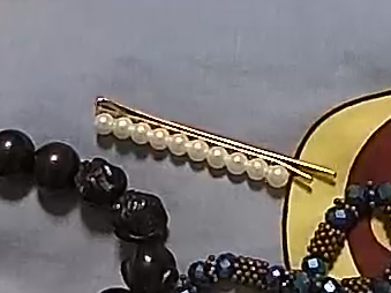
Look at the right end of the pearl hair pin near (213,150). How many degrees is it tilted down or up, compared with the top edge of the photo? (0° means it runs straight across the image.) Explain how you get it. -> Ends: right (334,186); left (92,113)
Result: Down by 17°.
